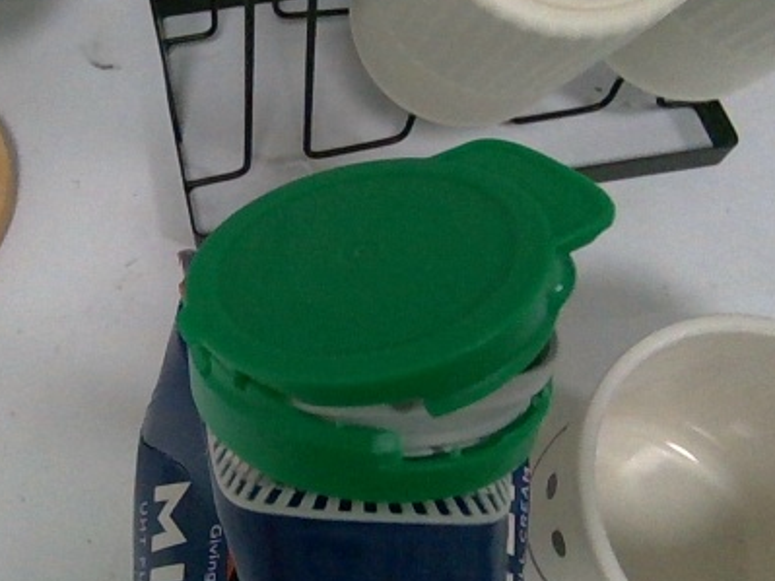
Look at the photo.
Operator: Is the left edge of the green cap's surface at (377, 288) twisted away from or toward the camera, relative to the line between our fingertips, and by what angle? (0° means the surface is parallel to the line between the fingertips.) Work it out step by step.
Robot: Normal (right, down, forward): x=-0.08, y=-0.62, z=-0.78
Line between the fingertips: x=0.98, y=0.02, z=0.19
Result: away by 14 deg
